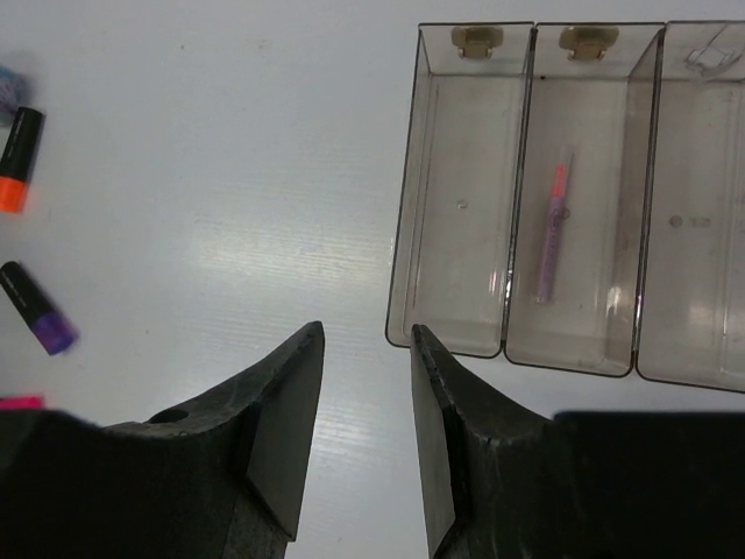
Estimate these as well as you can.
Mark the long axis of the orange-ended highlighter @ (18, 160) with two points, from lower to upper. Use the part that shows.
(6, 211) and (30, 108)
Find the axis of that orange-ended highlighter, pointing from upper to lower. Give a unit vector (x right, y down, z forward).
[-0.19, 0.98, -0.04]
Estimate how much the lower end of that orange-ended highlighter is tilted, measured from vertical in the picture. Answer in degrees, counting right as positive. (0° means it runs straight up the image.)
-13
